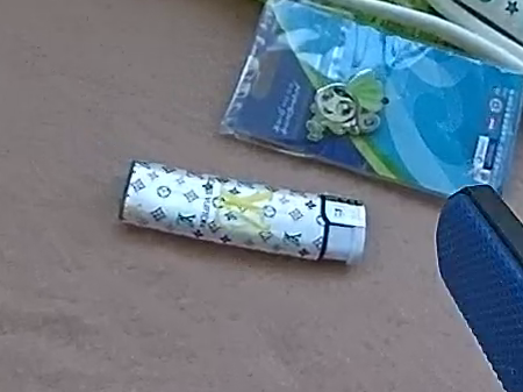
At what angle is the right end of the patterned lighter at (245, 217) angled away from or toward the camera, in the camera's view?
away from the camera by 5 degrees
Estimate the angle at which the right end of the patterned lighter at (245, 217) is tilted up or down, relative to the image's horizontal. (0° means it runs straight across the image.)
down by 10 degrees
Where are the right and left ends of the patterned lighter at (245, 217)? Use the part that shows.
(368, 237) and (122, 192)
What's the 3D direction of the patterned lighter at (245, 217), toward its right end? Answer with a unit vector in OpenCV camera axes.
[0.98, 0.19, 0.11]
